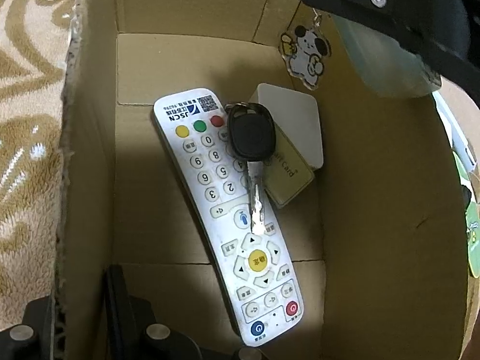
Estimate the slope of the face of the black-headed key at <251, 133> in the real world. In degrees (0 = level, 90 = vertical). 21 degrees
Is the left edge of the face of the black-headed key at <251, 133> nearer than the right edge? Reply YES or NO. YES
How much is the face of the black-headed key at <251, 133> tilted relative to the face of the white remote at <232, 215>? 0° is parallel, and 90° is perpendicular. 16 degrees
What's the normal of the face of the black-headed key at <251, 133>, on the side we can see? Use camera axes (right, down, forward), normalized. [0.21, -0.05, -0.98]
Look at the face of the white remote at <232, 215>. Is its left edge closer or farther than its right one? Closer
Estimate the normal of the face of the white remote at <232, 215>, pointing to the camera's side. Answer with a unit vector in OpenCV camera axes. [0.33, -0.29, -0.90]
